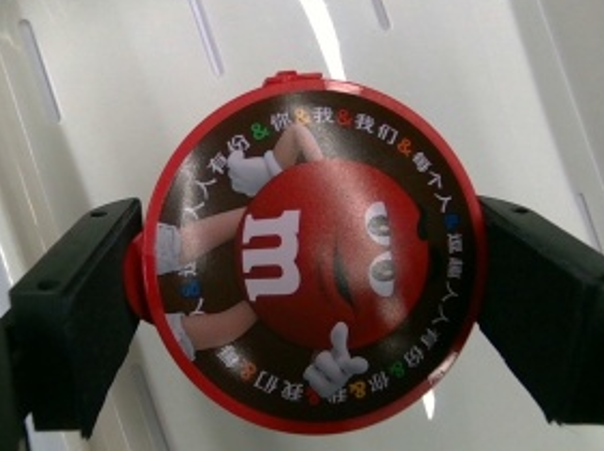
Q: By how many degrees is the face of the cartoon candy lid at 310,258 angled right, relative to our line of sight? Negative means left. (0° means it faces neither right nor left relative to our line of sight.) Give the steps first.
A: Normal (right, down, forward): x=0.14, y=0.04, z=-0.99
Result: 9
